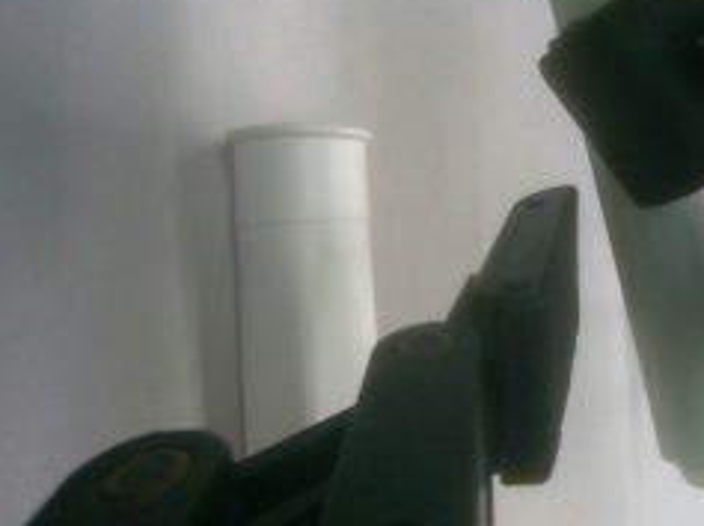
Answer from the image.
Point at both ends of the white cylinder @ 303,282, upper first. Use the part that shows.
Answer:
292,128 and 314,441
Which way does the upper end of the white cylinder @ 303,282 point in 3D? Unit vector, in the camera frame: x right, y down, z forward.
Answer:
(-0.08, -0.99, -0.08)
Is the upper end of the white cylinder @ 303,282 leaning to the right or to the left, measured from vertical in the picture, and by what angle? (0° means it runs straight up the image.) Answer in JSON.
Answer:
{"direction": "left", "degrees": 4}
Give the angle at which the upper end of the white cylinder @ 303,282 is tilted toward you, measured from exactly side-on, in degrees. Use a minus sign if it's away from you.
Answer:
6
